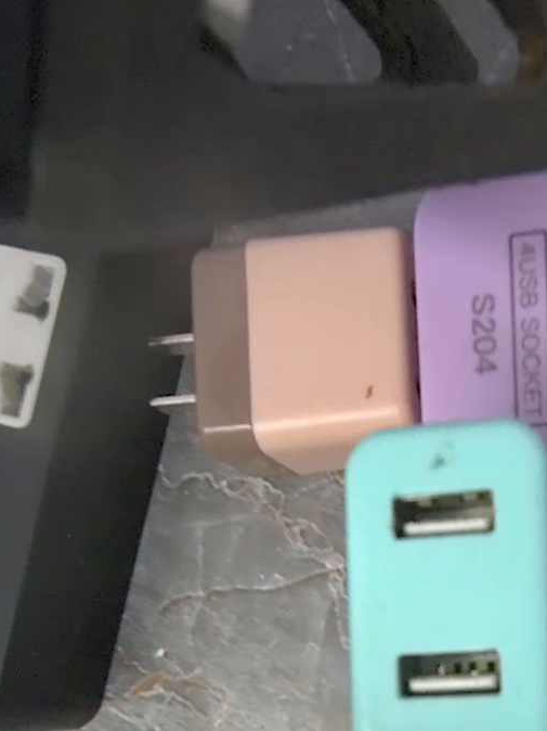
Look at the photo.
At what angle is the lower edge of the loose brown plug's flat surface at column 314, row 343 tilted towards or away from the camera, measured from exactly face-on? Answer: towards by 24 degrees
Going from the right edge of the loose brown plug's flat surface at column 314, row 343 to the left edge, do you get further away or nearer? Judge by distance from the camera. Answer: further away
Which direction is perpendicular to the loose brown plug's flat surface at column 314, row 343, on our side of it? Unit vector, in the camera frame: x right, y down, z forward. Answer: [-0.32, -0.37, -0.87]
